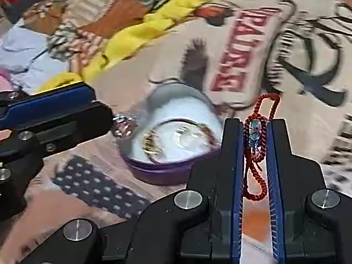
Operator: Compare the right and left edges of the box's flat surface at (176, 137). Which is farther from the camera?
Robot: Left.
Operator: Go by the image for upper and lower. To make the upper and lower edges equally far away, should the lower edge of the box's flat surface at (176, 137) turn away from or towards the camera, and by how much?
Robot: Turn it away from the camera by 41 degrees.
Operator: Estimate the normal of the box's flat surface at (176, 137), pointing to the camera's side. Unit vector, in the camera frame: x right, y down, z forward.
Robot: x=-0.22, y=-0.65, z=-0.73
